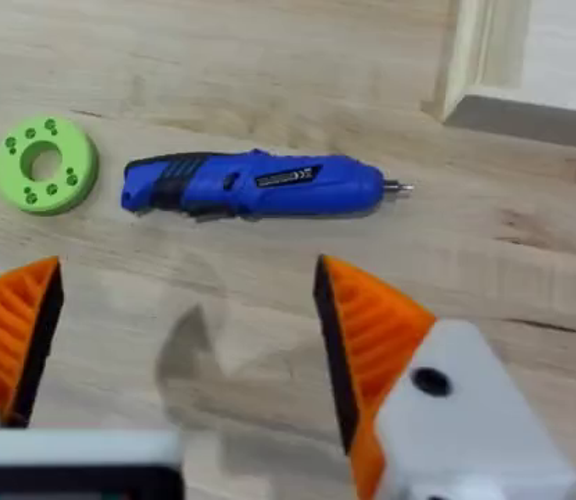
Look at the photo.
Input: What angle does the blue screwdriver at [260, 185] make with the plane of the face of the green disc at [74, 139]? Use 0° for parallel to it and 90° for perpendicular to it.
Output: 2°
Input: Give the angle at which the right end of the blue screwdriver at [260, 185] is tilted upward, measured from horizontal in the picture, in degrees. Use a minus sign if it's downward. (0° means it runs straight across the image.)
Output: -3
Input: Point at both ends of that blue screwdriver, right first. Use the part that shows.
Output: [412, 192] and [121, 179]
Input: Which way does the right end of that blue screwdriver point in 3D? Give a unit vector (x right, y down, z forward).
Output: x=1.00, y=0.07, z=0.05
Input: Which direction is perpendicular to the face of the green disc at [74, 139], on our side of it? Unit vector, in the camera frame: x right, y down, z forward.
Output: x=0.09, y=-0.20, z=-0.98
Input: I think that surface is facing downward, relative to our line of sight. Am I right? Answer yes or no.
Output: no
